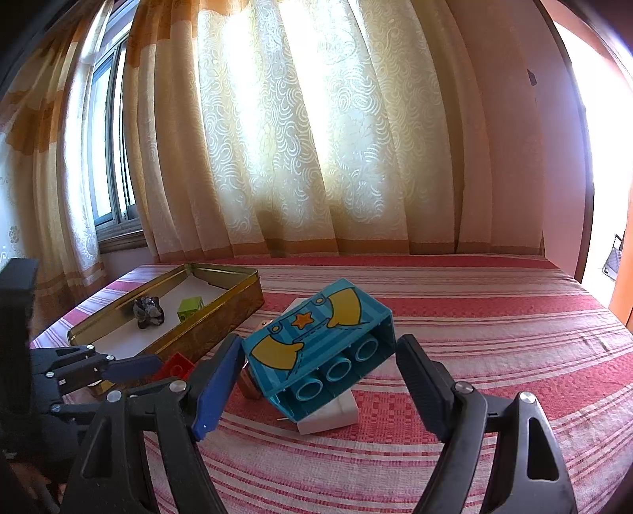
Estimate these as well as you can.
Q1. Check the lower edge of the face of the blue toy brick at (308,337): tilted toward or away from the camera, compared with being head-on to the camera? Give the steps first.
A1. Normal (right, down, forward): [-0.28, -0.80, -0.53]
Result: Toward the camera.

